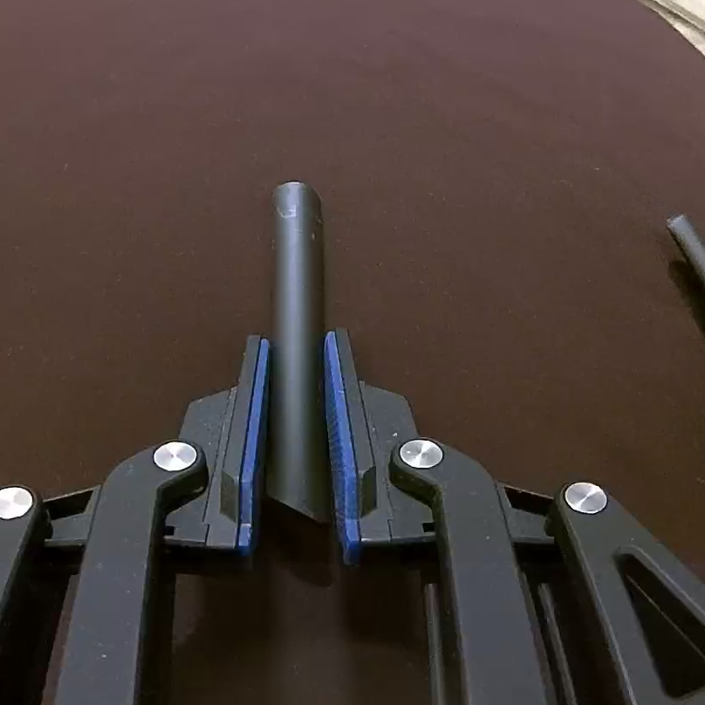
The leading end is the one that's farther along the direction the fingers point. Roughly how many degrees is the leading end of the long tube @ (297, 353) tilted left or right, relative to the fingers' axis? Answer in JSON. {"direction": "right", "degrees": 1}
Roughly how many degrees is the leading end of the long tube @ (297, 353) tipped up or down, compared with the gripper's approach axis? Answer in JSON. {"direction": "up", "degrees": 31}
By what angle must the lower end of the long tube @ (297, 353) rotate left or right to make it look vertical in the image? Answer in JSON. {"turn": "none", "degrees": 0}
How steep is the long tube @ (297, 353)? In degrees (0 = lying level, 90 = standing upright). 3 deg.
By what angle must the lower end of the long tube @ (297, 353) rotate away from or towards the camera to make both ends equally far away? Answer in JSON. {"turn": "away", "degrees": 33}
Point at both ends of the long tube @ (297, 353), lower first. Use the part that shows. (296, 523) and (298, 181)
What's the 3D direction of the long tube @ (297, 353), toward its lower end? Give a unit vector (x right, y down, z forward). (0.06, 0.87, -0.49)
